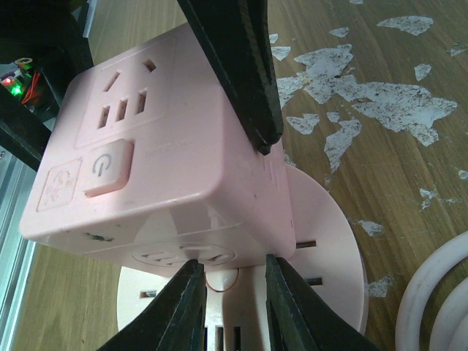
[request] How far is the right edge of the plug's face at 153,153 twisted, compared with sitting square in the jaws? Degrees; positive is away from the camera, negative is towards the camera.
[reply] -23
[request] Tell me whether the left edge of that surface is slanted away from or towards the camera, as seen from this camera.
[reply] away
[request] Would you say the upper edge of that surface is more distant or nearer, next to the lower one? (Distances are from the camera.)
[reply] more distant
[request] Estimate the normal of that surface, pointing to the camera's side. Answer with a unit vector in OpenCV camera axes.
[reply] [-0.40, -0.43, -0.81]
